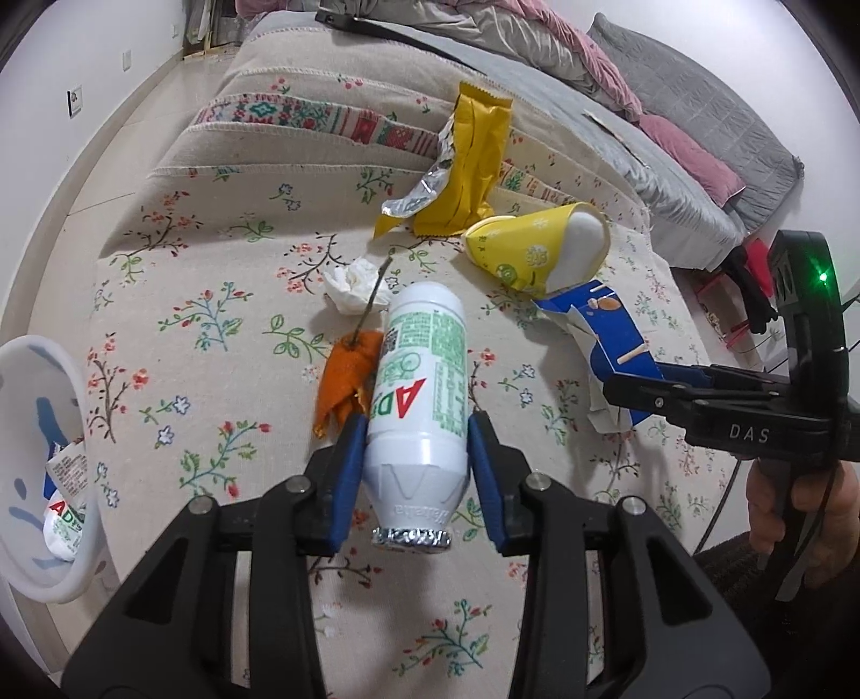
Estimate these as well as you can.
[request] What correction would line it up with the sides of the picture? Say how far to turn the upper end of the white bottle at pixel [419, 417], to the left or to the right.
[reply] turn it to the left by 4°
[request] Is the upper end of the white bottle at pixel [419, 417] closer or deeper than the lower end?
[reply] deeper
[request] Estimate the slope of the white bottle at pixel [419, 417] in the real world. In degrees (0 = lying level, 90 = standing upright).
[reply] 6°
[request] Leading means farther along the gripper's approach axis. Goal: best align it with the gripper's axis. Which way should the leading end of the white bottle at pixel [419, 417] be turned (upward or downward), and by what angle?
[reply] turn it downward by 37°
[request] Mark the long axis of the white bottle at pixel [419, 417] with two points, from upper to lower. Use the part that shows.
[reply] [427, 282] and [411, 551]
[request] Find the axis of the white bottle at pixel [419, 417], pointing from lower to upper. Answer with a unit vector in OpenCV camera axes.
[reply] x=0.04, y=-0.81, z=0.59
